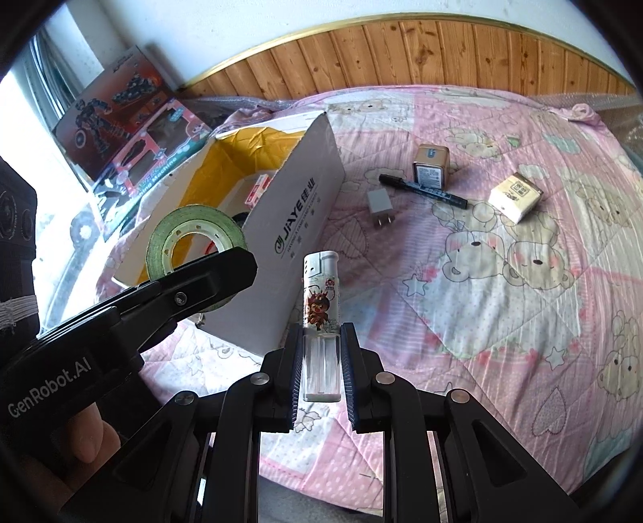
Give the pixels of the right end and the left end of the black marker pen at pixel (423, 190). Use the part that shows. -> (467, 205) and (378, 177)
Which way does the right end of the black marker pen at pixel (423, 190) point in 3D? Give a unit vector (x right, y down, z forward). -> (0.76, 0.37, -0.53)
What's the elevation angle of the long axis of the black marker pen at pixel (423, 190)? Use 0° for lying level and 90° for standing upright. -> 0 degrees
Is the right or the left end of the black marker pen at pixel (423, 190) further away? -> left
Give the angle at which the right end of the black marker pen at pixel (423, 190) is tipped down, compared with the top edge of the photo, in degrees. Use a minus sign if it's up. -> 17
